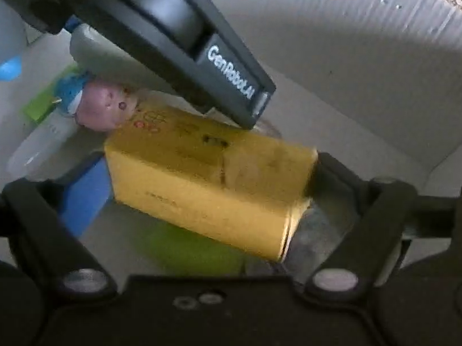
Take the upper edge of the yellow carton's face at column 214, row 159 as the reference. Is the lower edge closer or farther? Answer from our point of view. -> closer
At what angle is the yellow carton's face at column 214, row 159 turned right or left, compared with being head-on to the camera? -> 1 deg right
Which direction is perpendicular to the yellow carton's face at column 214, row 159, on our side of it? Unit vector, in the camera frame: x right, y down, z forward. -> x=0.04, y=-0.61, z=-0.79
